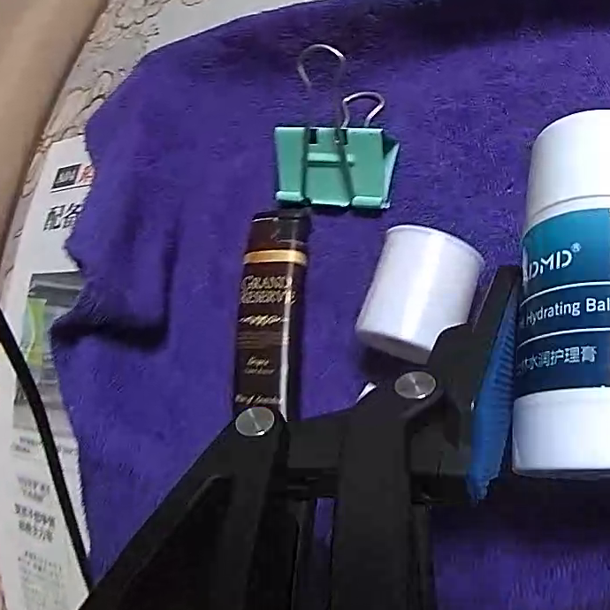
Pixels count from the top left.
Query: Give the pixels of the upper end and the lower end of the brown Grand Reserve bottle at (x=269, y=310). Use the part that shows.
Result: (x=284, y=204) and (x=263, y=417)
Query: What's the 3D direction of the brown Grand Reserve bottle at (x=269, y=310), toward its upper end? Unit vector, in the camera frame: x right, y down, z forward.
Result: (0.11, -0.93, 0.34)
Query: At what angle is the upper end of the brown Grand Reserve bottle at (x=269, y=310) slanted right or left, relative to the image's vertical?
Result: Right by 6°
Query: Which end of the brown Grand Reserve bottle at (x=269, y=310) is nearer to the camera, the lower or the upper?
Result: The lower end
